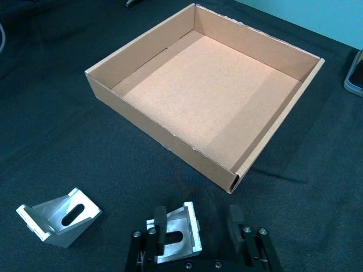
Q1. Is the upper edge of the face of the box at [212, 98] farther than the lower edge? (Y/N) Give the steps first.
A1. Normal (right, down, forward): (0.03, -0.55, -0.84)
Result: Y

